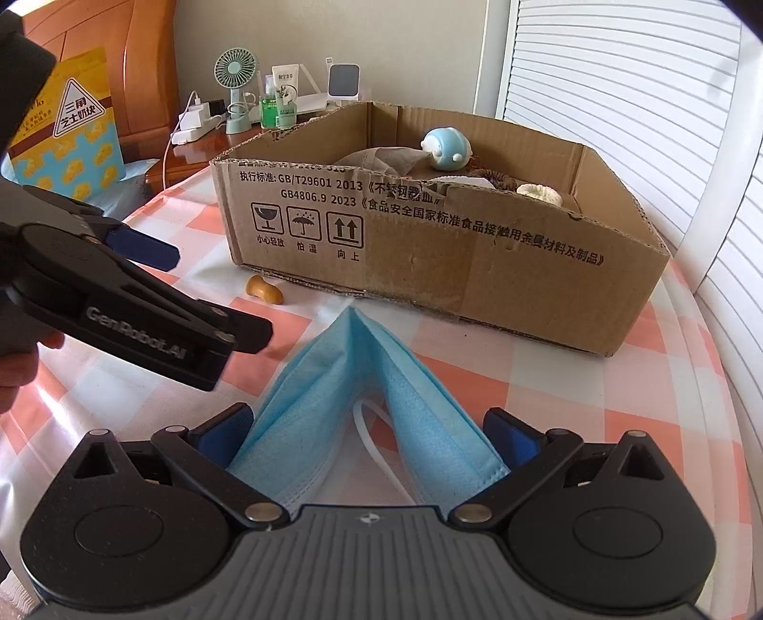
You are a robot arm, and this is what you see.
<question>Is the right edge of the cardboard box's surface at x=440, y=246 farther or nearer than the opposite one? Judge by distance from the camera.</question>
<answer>nearer</answer>
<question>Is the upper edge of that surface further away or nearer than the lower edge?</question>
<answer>nearer</answer>
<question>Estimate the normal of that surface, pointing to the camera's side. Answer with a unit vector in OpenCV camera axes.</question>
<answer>[-0.32, 0.63, -0.71]</answer>
